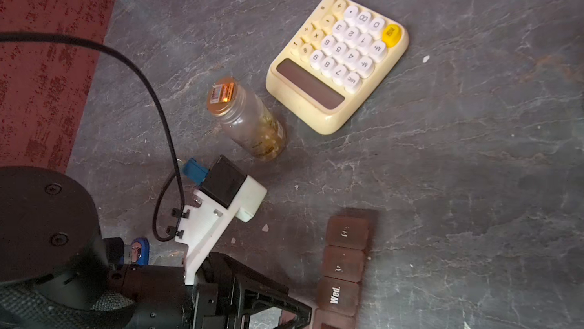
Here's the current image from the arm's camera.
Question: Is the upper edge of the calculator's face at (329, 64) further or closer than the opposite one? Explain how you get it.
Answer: Normal (right, down, forward): (-0.41, -0.38, -0.83)
Result: further

